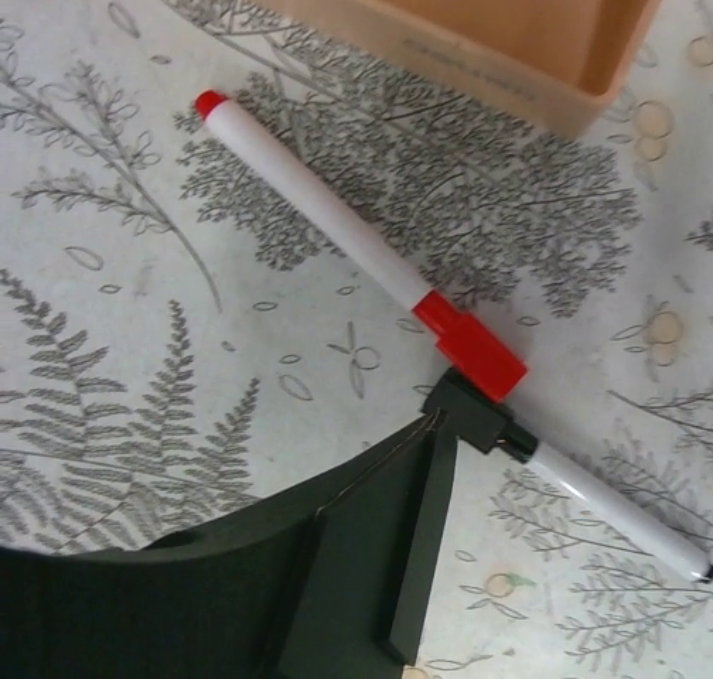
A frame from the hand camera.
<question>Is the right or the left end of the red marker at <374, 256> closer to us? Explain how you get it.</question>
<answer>Ends: right <514, 386>; left <201, 94>
Axis, left to right (right, down, forward): x=0.72, y=0.69, z=-0.09
Result: right</answer>
